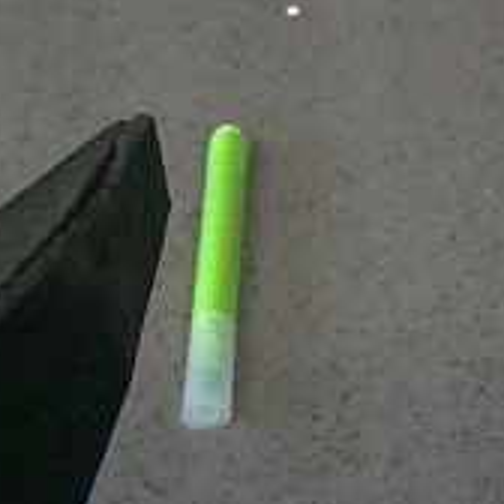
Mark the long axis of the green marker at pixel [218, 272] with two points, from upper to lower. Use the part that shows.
[229, 127] and [206, 427]

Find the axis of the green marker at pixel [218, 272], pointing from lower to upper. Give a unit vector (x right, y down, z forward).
x=0.02, y=-0.75, z=0.66

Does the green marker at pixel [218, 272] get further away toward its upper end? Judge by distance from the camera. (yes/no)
yes

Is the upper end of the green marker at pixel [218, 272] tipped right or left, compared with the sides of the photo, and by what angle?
4° right

